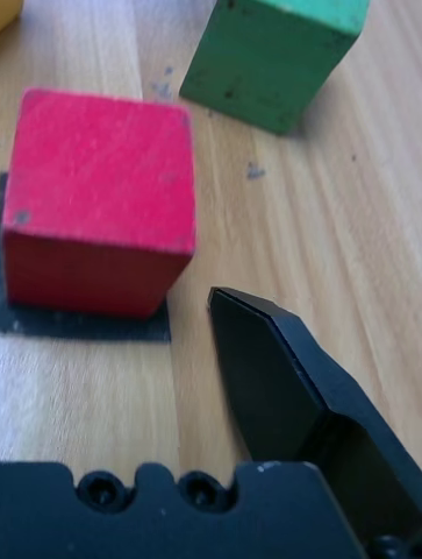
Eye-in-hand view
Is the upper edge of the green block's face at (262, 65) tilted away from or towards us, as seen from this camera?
Towards us
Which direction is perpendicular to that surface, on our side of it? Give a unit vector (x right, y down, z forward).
[-0.25, 0.80, -0.54]
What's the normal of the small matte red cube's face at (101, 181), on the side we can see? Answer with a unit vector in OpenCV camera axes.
[0.36, -0.41, -0.84]
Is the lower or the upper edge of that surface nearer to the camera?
The lower edge
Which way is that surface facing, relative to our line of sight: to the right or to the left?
To the right
